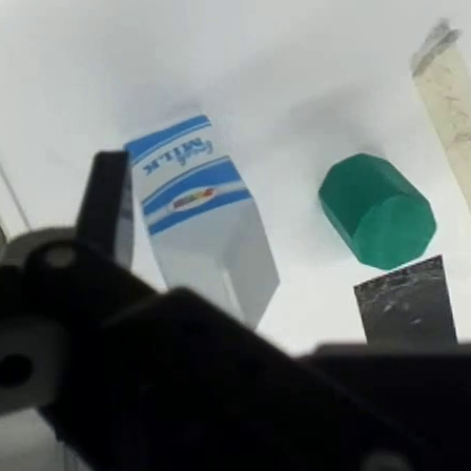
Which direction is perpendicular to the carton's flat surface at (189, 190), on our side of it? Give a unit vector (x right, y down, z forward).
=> (-0.24, -0.78, -0.58)
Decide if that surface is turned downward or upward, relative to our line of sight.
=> upward
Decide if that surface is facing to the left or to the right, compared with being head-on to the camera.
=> to the left
